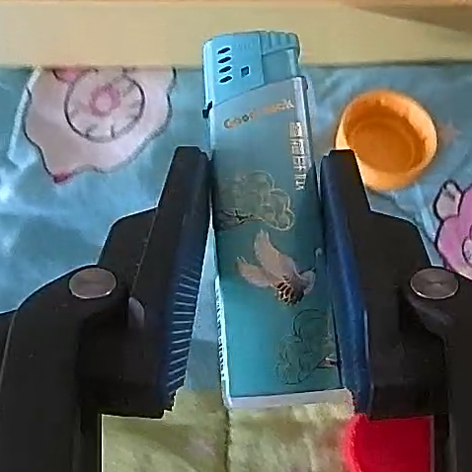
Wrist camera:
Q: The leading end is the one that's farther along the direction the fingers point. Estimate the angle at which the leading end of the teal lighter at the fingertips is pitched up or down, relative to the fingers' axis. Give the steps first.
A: Ends: upper (255, 32); lower (285, 403)
Axis, lower to upper (right, down, forward): [-0.06, -0.98, 0.18]
Fingers: [0.04, -0.60, 0.80]
Result: 43 deg up.
